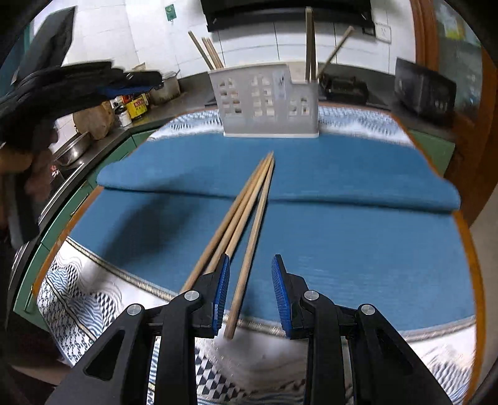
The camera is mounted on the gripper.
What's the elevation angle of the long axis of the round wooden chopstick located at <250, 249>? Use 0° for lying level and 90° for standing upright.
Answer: 1 degree
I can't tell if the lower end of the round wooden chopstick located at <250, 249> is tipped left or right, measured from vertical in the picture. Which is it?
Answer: Left
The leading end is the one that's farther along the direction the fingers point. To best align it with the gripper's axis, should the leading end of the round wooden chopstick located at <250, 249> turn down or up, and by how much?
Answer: Turn it down by 38 degrees
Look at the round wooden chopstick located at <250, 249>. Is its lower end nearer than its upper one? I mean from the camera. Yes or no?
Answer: Yes
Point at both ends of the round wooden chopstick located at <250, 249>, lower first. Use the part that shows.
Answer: <227, 338> and <272, 158>
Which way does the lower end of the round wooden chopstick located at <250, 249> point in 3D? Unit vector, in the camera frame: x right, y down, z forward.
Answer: x=-0.22, y=0.75, z=-0.62
